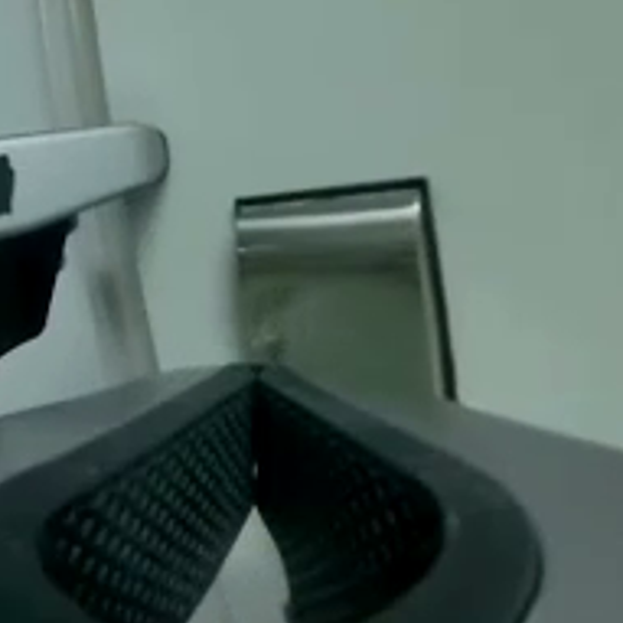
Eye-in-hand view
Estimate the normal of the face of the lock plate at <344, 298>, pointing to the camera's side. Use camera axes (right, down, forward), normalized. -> (-0.37, 0.34, -0.86)
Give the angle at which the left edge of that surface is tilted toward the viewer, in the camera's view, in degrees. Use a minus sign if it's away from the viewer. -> -19
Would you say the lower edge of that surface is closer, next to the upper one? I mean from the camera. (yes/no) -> No.
